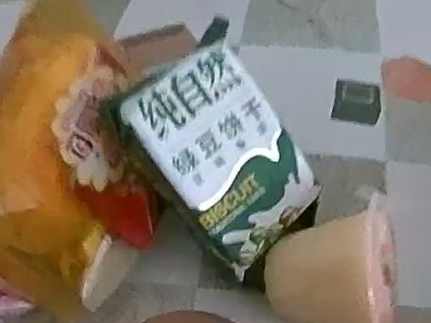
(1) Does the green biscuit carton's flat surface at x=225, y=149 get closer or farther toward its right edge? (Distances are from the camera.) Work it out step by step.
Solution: Normal (right, down, forward): [0.36, -0.08, -0.93]
Result: Farther.
